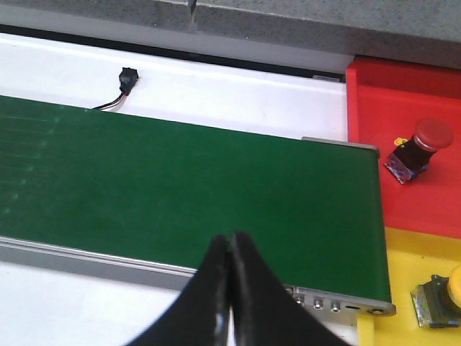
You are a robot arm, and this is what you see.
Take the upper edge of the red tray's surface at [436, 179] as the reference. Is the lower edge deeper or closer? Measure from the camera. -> Closer.
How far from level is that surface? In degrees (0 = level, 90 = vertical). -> 2°.
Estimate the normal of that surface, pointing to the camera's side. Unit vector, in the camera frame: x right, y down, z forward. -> [0.05, -0.55, -0.83]
